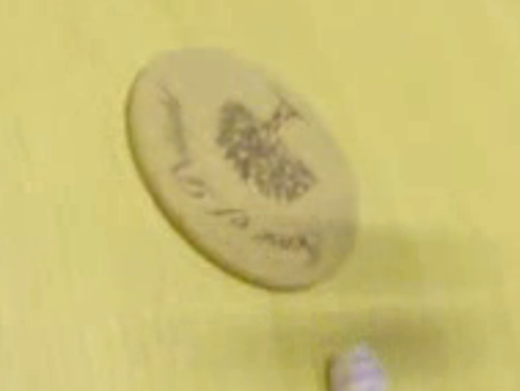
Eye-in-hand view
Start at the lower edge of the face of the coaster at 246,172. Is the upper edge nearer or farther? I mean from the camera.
Farther.

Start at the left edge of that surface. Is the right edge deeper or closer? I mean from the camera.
Deeper.

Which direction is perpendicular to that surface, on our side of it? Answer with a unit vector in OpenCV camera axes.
(0.61, -0.47, -0.64)

